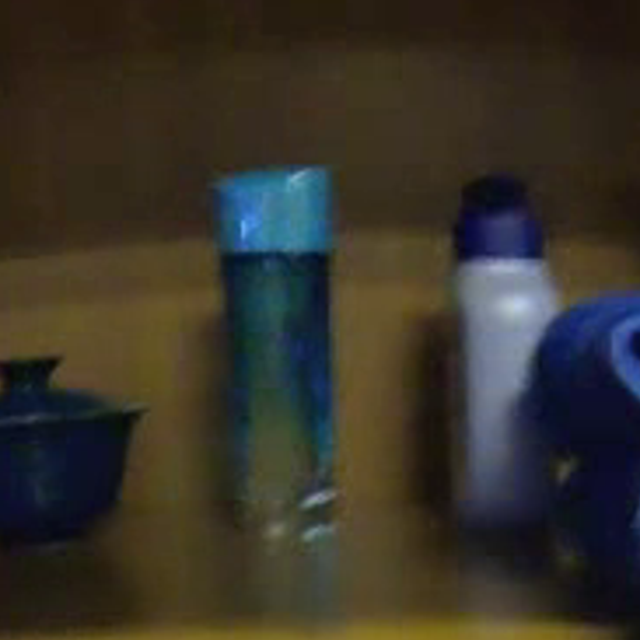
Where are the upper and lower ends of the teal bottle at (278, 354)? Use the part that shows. (276, 169) and (278, 543)
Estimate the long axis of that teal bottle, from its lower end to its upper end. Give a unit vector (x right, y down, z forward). (0.01, -1.00, -0.07)
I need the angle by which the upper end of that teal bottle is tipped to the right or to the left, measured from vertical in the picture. 0°
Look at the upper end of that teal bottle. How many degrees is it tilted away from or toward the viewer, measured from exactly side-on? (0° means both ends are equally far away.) 6° toward the viewer
